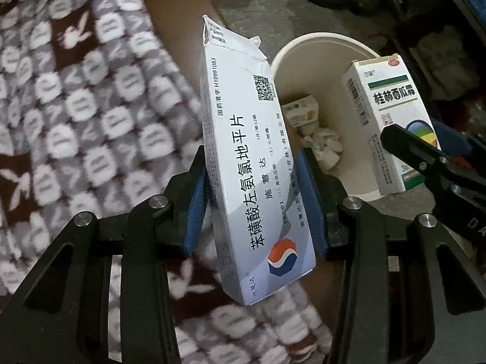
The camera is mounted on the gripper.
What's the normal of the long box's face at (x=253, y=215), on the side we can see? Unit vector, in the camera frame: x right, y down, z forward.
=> x=0.58, y=-0.03, z=-0.81
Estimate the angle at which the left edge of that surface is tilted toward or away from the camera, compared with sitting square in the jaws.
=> 37 degrees toward
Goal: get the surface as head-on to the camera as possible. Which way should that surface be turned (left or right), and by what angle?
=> turn it 38 degrees left
